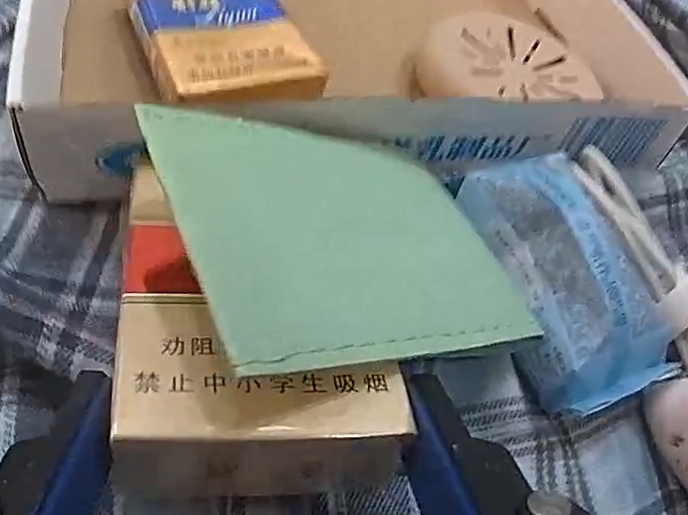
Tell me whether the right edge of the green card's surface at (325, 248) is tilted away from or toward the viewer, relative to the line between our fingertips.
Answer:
Away from the viewer
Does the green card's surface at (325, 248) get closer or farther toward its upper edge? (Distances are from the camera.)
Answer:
Farther
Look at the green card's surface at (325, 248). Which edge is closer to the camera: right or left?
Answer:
The left edge
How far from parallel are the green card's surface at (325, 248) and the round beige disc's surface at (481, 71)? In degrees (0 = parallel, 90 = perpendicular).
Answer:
20 degrees
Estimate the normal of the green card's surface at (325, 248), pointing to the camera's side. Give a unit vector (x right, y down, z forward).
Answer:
[0.48, -0.65, -0.59]
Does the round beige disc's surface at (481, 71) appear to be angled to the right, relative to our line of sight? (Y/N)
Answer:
Y
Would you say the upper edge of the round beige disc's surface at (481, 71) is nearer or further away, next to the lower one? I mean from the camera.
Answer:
Further away
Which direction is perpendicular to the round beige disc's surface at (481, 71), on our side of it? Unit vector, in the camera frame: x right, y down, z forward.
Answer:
[0.21, -0.56, -0.80]
